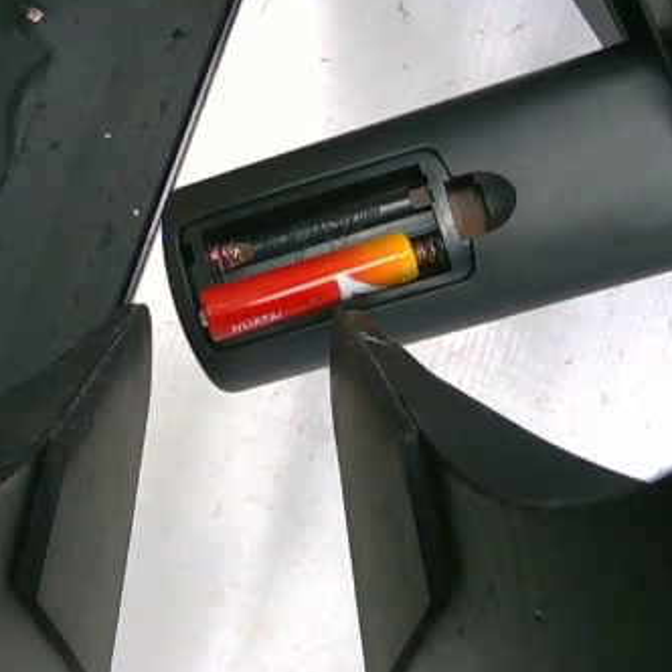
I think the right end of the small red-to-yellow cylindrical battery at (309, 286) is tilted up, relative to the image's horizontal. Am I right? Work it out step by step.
Ends: right (416, 252); left (203, 320)
Result: yes
